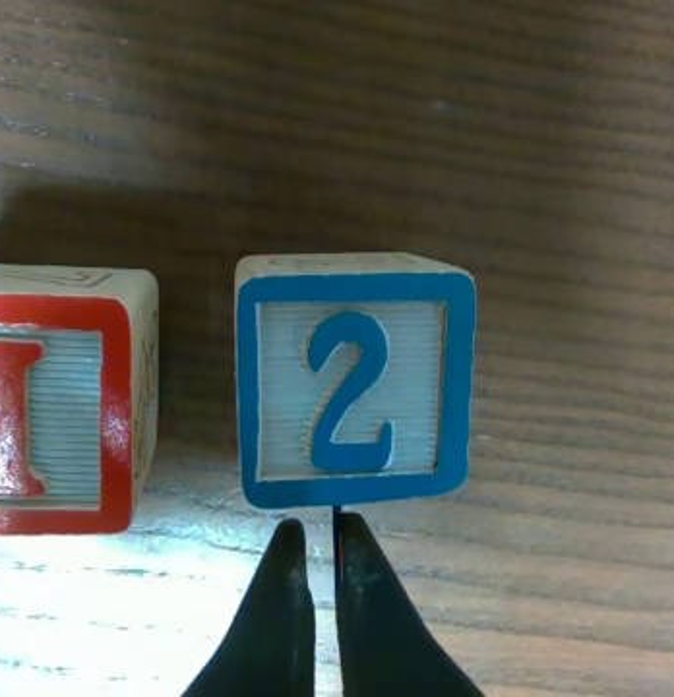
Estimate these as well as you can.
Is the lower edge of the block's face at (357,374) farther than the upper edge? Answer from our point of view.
Yes.
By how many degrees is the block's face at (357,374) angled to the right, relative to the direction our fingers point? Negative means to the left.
7
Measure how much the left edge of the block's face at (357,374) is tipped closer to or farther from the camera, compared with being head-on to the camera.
11° closer to the camera.
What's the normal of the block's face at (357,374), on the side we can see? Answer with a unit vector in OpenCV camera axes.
x=0.16, y=0.23, z=-0.96
